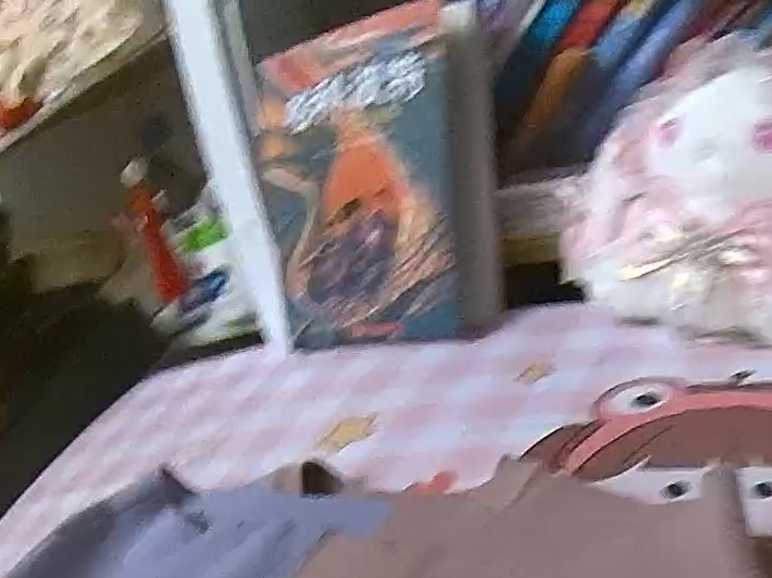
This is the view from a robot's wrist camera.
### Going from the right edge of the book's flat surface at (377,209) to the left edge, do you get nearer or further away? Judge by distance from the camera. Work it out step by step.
Normal (right, down, forward): x=-0.65, y=0.19, z=-0.73
Result: Further away.

